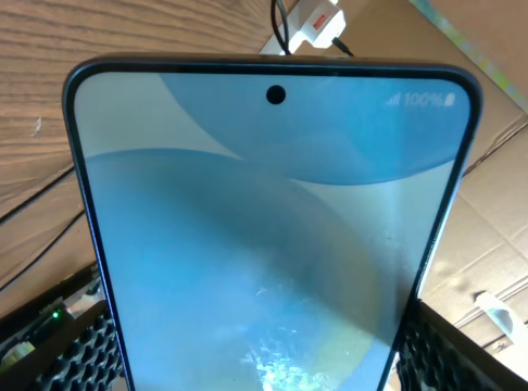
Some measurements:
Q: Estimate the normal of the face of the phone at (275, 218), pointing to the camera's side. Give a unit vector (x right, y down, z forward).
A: (0.04, 0.47, -0.88)
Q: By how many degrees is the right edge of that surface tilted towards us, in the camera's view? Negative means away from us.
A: -5
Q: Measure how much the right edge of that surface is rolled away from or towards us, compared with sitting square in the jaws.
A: 0 degrees
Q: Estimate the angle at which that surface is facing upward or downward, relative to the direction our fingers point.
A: Down by 2 degrees
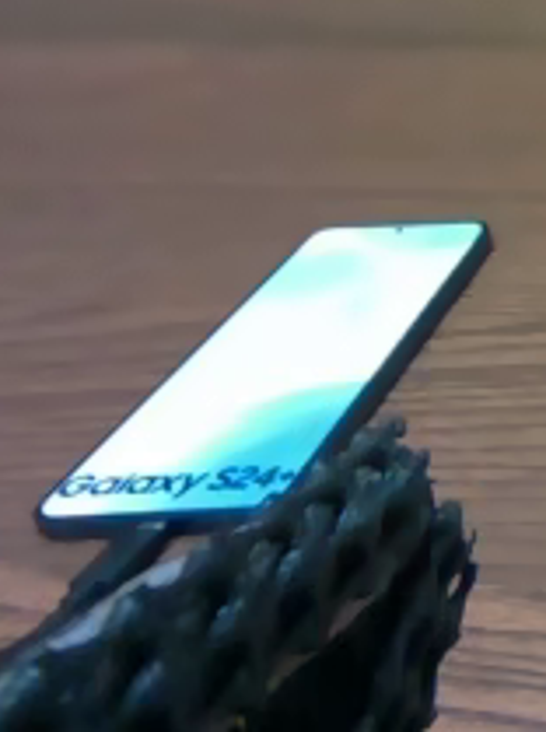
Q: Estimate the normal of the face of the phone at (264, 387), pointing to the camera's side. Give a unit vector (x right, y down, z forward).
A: (-0.32, -0.80, -0.51)
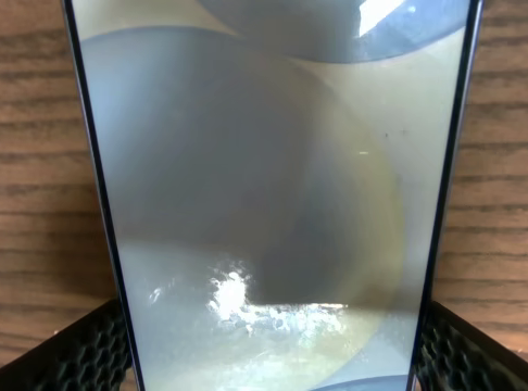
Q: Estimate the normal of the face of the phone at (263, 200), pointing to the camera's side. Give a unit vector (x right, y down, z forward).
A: (-0.02, 0.30, -0.95)
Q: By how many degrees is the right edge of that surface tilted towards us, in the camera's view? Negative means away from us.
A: 1
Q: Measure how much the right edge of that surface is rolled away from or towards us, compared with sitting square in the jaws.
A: Towards by 1 degree
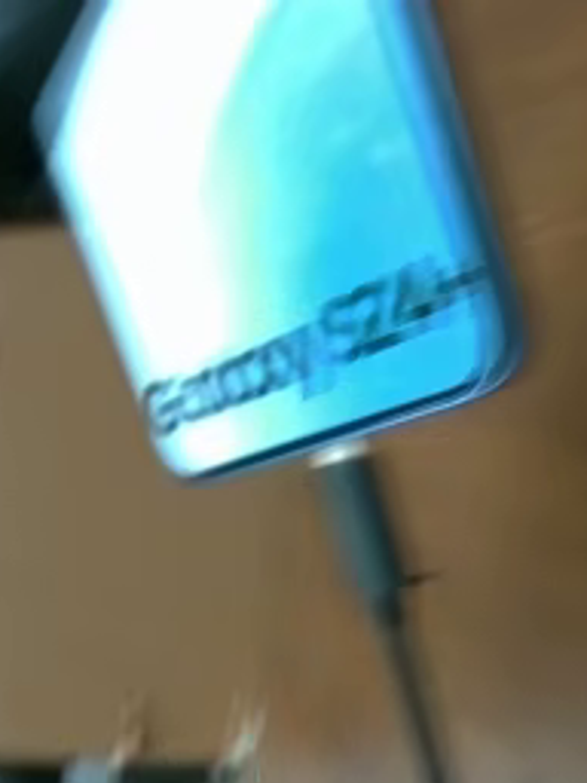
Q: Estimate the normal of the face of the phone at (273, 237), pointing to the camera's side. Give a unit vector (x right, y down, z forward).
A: (-0.70, 0.20, -0.68)
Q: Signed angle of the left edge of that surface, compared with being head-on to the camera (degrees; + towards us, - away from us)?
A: -46
